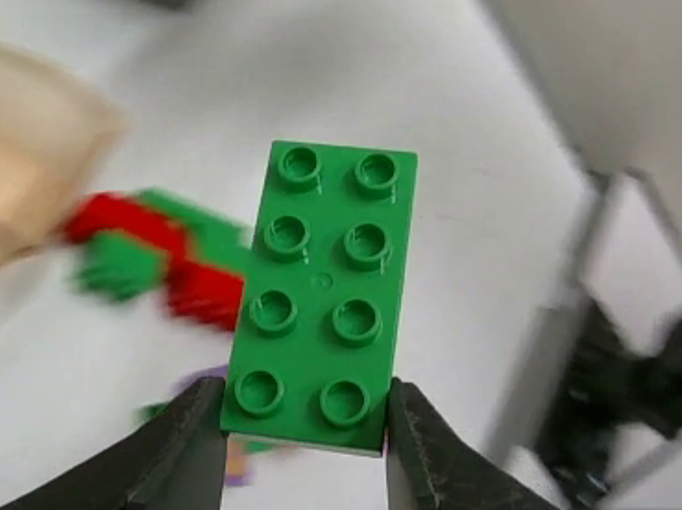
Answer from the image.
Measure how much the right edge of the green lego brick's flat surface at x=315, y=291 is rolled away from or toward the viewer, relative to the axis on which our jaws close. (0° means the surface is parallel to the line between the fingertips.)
2 degrees toward.

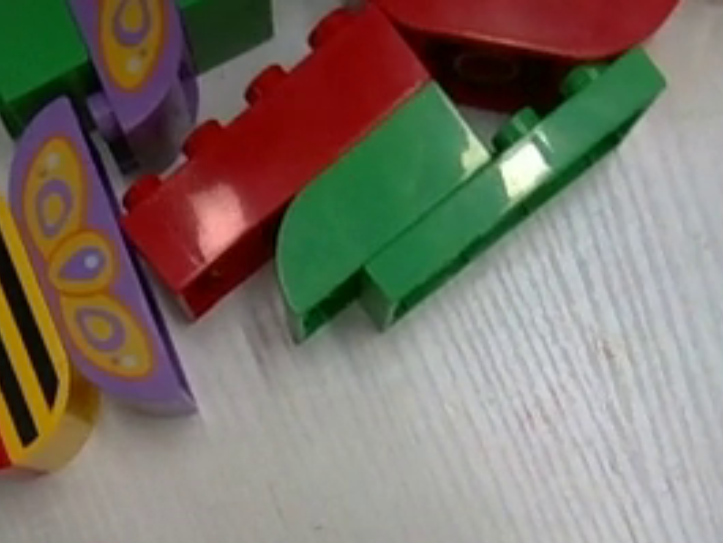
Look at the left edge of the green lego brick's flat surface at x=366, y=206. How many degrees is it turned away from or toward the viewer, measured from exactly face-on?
2 degrees toward.

